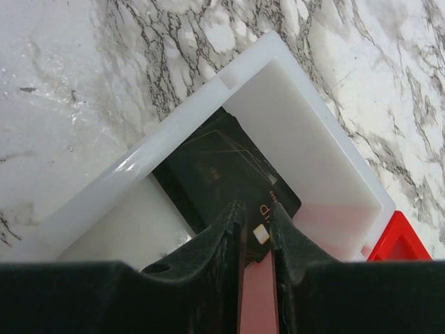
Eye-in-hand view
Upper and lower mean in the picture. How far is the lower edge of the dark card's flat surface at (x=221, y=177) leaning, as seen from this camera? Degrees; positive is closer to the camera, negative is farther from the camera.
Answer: 2
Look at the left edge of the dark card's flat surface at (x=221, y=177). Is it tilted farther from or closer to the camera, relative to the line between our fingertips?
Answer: closer
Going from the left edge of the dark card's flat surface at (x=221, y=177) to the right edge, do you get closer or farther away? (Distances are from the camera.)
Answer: farther away
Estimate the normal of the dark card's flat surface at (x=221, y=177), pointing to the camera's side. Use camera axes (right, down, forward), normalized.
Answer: [0.40, -0.06, -0.92]
